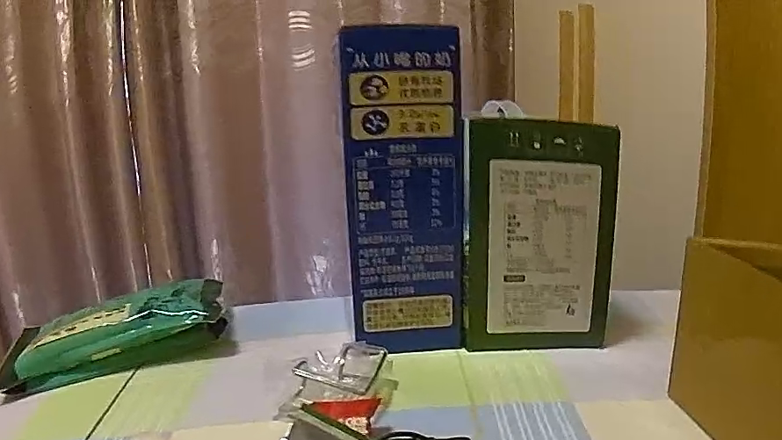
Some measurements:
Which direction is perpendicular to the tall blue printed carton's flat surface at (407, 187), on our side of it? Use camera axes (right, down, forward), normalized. x=0.12, y=0.17, z=-0.98
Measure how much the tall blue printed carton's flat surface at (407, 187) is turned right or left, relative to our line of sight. 8° right
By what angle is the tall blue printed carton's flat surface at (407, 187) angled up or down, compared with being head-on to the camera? 7° down
